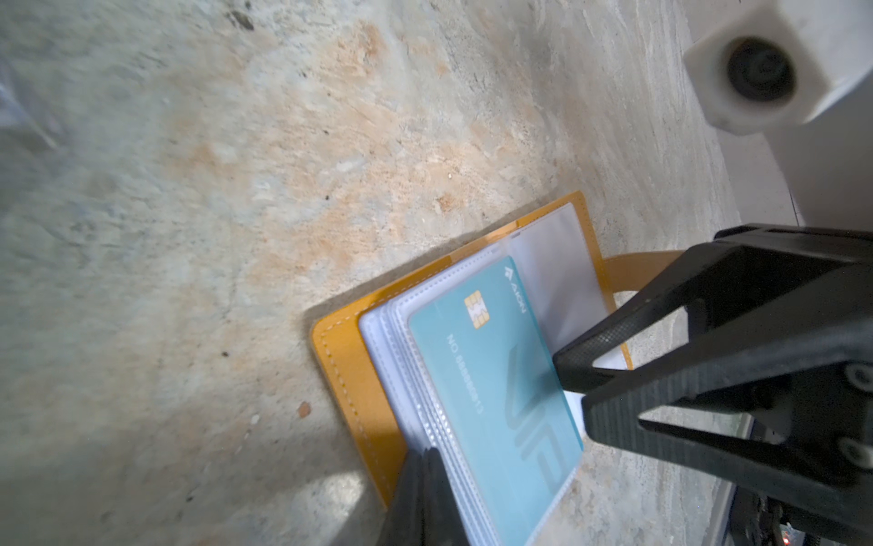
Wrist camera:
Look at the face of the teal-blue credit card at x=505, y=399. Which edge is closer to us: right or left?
the left edge
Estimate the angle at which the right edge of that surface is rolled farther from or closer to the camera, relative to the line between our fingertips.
farther from the camera by 32 degrees
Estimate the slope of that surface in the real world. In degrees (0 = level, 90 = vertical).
1 degree
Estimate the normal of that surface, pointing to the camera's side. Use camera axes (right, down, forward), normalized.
(0.58, -0.18, -0.79)
